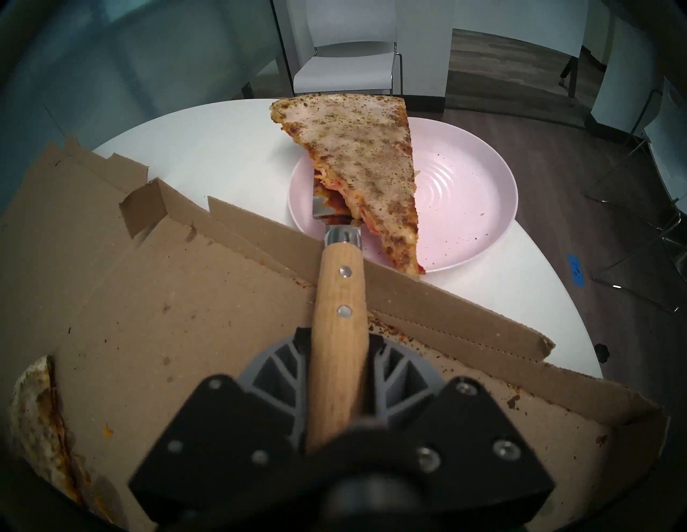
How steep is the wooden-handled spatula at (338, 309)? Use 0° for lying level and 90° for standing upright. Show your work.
Ends: upper (340, 178); lower (336, 452)
Axis, lower to upper (right, down, forward): [0.00, -0.69, 0.72]
Up: [-0.08, -0.57, -0.82]
Result: 11 degrees.
